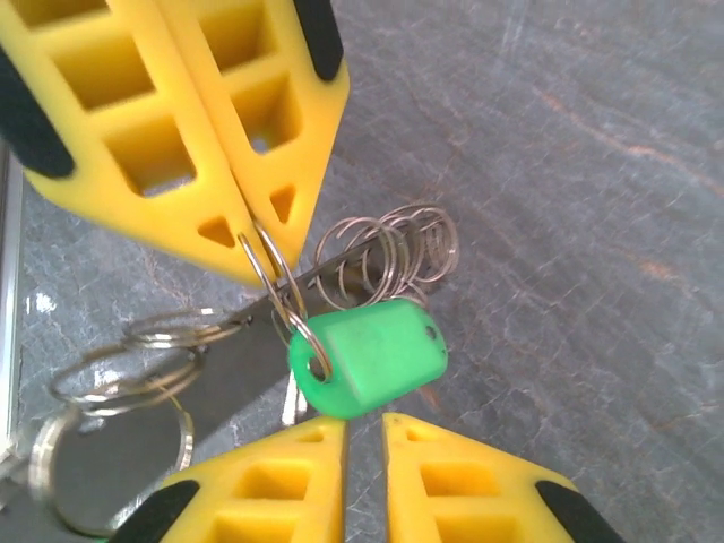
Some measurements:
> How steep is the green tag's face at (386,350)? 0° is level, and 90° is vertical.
35°
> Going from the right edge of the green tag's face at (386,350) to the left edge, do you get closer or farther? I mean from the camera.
closer
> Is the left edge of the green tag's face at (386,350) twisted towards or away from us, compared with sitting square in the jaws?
towards
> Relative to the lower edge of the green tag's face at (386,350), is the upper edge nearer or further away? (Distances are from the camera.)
further away
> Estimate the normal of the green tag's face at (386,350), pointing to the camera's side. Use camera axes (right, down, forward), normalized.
[0.58, -0.55, -0.60]
